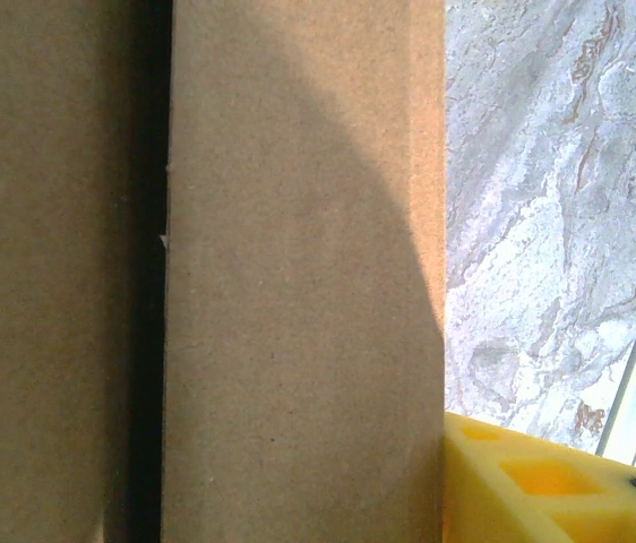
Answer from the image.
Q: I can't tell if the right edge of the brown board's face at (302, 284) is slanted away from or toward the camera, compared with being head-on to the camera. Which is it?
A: away
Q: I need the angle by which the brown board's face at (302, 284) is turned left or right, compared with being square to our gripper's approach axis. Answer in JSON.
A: {"direction": "right", "degrees": 14}
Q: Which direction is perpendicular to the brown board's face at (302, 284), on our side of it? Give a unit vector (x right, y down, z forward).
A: [0.29, 0.00, -0.96]
